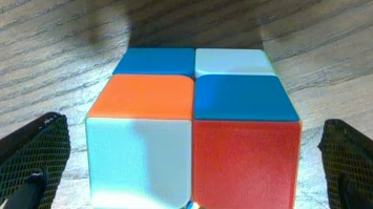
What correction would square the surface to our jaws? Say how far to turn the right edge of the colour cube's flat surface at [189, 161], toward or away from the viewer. turn it 1 degree away from the viewer
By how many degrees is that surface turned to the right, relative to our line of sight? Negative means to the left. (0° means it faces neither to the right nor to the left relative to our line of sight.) -2
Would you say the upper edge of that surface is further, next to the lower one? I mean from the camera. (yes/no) no
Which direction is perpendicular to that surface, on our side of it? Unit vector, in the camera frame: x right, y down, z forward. (-0.04, 0.38, -0.92)
